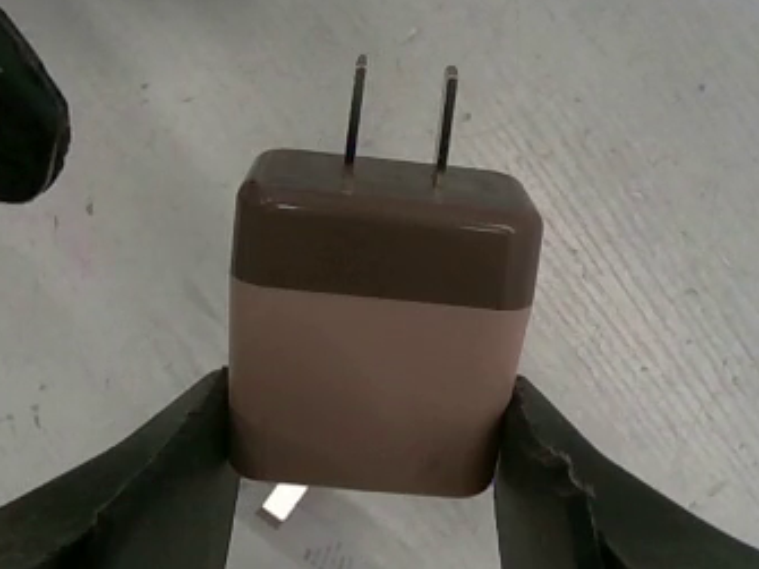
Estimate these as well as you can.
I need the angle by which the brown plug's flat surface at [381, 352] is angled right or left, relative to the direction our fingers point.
right by 1°
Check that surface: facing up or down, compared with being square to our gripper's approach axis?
up
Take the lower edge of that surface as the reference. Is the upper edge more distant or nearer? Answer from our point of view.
nearer
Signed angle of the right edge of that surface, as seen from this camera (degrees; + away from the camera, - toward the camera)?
0
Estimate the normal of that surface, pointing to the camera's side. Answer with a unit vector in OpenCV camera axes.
x=-0.01, y=0.38, z=-0.92
